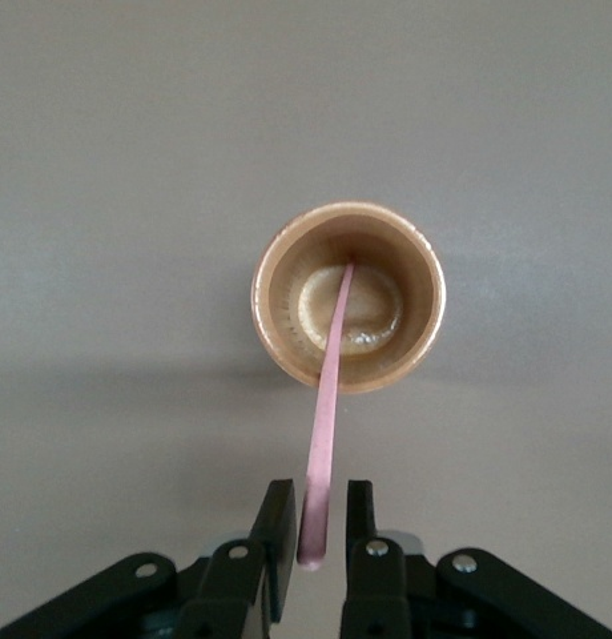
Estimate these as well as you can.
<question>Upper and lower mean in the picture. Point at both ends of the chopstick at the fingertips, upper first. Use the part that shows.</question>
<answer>(344, 263) and (307, 570)</answer>
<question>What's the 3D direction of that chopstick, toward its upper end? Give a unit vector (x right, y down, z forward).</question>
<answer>(0.11, -0.45, 0.89)</answer>
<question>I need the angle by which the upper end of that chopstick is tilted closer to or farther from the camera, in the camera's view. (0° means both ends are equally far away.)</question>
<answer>farther by 60°</answer>
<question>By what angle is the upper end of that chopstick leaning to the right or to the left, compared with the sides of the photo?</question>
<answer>right by 7°</answer>
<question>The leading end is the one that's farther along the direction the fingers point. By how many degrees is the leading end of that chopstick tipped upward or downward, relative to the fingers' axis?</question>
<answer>up by 20°</answer>
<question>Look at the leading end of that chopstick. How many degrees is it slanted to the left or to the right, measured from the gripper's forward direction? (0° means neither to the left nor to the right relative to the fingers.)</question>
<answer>right by 2°</answer>
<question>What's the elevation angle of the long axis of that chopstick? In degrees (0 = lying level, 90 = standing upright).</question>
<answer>63°</answer>
